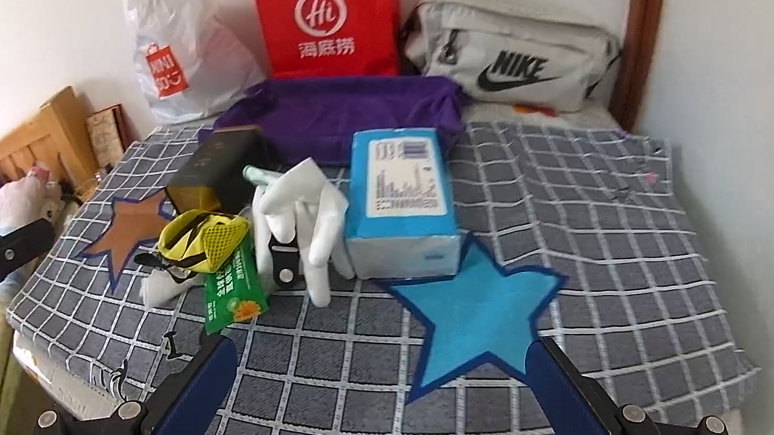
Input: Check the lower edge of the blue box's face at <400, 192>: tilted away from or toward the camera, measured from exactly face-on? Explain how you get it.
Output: Normal (right, down, forward): (-0.05, -0.70, -0.72)
Result: Toward the camera
